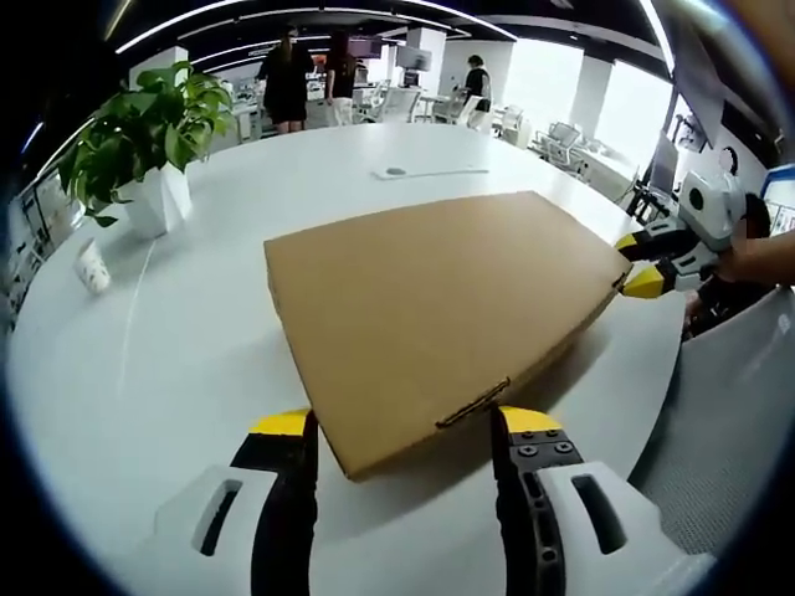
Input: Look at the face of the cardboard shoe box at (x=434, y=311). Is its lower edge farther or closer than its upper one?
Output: closer
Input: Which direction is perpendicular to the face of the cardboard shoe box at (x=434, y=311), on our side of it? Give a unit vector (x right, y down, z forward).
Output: x=0.06, y=-0.68, z=-0.73
